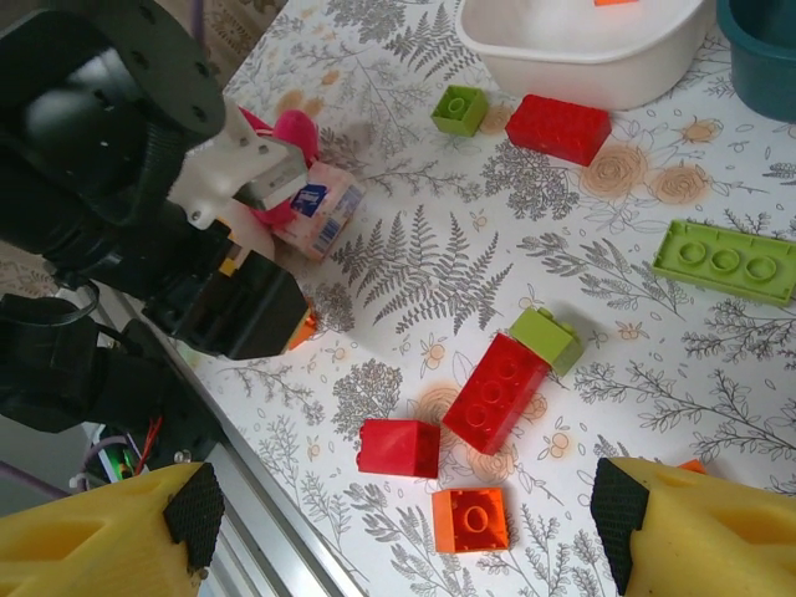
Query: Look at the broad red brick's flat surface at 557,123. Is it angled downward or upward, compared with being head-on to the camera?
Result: Up.
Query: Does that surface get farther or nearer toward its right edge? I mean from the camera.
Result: Nearer.
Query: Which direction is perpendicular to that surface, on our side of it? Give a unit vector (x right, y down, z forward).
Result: [-0.49, -0.32, -0.81]
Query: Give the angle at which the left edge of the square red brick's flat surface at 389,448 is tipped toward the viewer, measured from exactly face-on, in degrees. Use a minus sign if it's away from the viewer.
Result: -30
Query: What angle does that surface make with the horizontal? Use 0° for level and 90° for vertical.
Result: 1 deg.
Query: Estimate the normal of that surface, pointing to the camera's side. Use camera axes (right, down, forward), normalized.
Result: [-0.49, -0.35, -0.80]
